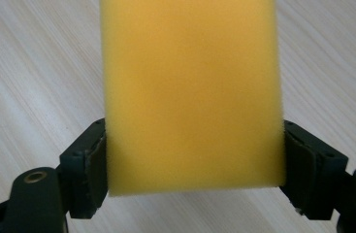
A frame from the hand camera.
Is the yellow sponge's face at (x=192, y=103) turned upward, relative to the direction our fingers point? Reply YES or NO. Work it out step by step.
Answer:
Normal (right, down, forward): [0.01, -0.01, -1.00]
Fingers: [-0.03, -0.31, 0.95]
Result: YES
